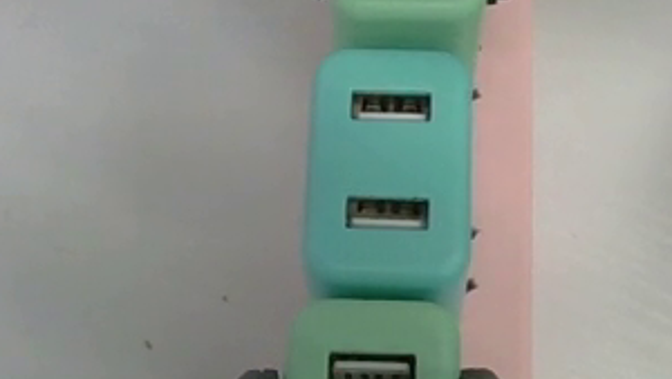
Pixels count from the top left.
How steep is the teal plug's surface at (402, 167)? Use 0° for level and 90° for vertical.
5°
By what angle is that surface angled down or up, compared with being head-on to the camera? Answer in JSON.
{"direction": "up", "degrees": 24}
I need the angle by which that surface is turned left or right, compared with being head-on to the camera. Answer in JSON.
{"direction": "none", "degrees": 0}
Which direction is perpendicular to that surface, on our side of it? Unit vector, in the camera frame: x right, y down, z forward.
(-0.07, -0.39, -0.92)
